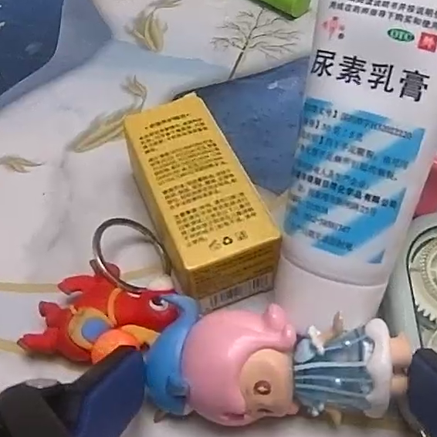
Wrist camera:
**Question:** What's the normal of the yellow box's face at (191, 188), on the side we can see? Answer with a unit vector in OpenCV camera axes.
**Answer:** (-0.04, -0.60, -0.80)

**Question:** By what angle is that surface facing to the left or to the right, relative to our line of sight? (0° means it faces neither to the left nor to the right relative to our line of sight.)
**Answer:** 6° left

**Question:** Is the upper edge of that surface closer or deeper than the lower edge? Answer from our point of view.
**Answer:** Deeper

